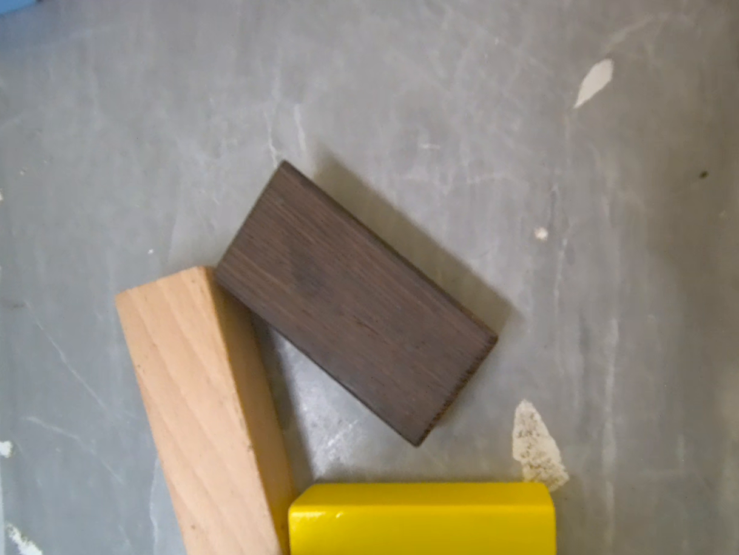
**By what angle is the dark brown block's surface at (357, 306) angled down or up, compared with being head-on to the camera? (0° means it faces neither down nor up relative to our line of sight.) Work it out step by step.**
Normal (right, down, forward): [-0.23, -0.08, -0.97]
Result: 1 degree up

